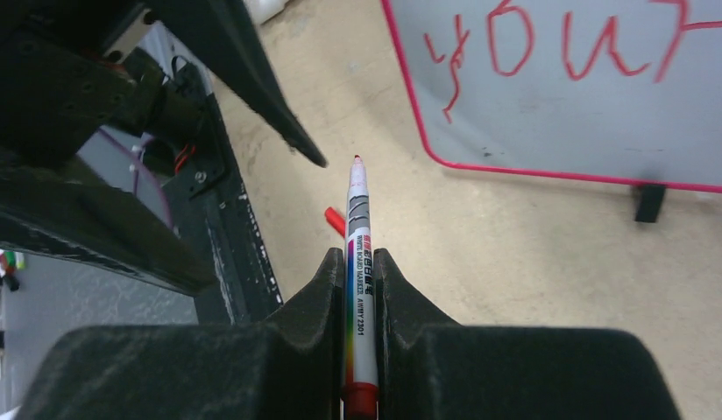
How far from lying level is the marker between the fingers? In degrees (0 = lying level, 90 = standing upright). 38°
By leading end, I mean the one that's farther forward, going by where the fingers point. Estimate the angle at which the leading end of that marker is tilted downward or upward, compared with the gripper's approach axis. Down by 14°
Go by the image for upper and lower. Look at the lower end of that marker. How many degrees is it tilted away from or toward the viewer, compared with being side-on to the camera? Toward by 54°
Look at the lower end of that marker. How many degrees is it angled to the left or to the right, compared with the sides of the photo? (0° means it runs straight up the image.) Right by 1°
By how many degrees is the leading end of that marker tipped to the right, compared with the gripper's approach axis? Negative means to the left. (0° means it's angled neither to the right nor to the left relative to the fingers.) -1
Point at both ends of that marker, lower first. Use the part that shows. (359, 419) and (357, 155)
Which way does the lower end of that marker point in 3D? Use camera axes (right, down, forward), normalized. x=0.01, y=0.53, z=-0.85
